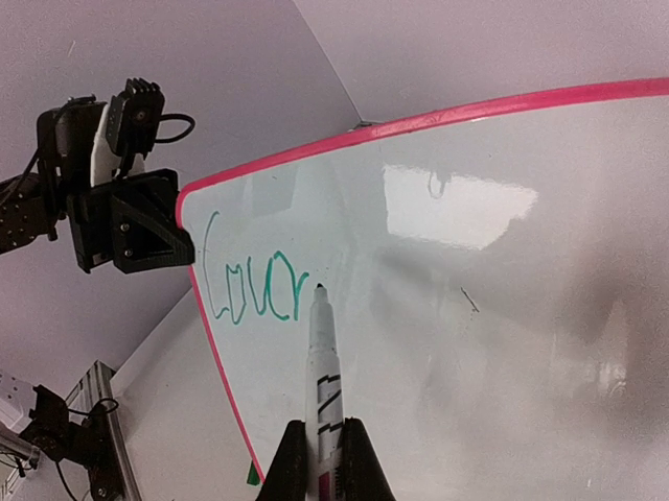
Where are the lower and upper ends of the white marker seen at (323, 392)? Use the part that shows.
(326, 500) and (321, 284)
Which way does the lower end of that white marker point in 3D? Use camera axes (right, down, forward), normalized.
[0.04, 0.56, -0.83]
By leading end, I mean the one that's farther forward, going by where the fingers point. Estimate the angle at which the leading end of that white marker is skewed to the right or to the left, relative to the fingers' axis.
1 deg left.
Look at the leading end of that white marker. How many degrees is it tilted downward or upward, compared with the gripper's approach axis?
8 deg up.
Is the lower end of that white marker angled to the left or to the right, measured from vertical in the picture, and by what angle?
1 deg right.
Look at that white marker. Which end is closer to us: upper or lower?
Lower.
